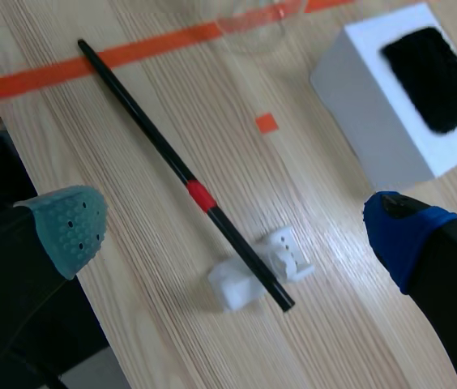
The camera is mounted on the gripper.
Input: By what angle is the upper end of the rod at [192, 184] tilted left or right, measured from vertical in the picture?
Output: 38 degrees left.
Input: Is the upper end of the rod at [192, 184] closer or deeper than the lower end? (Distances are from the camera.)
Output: Deeper.
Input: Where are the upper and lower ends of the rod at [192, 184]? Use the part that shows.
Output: [78, 40] and [290, 307]
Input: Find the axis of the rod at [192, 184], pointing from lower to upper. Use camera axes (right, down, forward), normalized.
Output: (-0.61, -0.76, 0.22)
